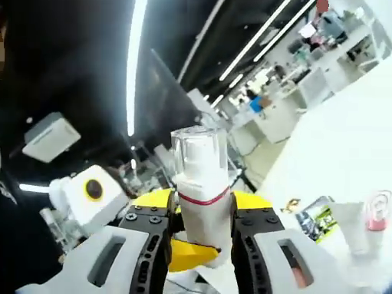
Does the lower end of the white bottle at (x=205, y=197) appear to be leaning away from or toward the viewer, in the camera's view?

Away from the viewer

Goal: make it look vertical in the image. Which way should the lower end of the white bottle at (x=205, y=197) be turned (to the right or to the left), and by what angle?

Turn it 9° to the left

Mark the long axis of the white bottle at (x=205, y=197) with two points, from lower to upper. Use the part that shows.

(x=217, y=266) and (x=193, y=126)

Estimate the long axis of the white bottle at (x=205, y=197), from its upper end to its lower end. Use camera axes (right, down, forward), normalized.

[0.15, 0.96, 0.24]

